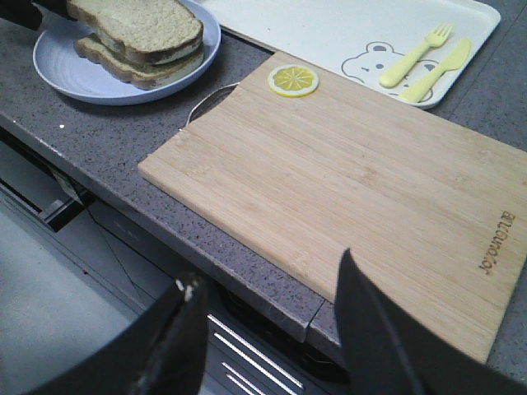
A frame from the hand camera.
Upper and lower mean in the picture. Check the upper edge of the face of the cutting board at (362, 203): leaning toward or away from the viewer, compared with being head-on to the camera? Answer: Away.
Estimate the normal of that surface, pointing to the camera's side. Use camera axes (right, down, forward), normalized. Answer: [-0.01, -0.59, -0.81]
